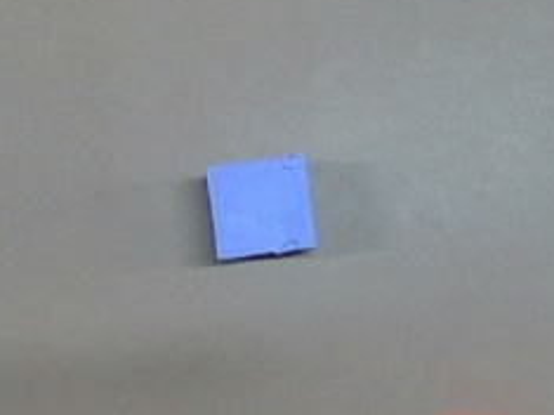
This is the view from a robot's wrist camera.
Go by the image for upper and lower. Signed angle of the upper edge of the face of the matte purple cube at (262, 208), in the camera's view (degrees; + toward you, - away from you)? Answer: -2
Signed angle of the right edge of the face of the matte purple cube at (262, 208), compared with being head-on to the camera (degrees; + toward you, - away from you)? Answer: 1
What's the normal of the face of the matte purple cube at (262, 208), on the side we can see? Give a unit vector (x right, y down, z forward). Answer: [0.00, -0.04, -1.00]
